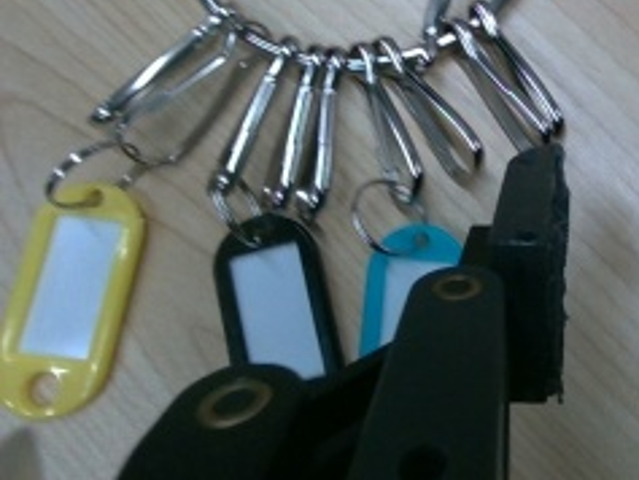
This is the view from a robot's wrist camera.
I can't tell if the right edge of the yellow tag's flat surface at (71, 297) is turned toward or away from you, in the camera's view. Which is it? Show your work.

Normal (right, down, forward): (-0.29, -0.05, -0.96)
Result: toward

